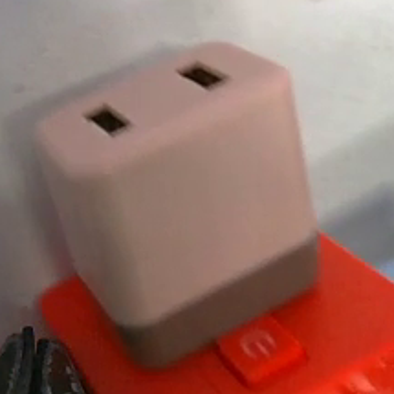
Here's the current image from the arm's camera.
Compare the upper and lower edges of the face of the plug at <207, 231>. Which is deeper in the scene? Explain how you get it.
Normal (right, down, forward): x=0.51, y=0.28, z=-0.81
Result: lower
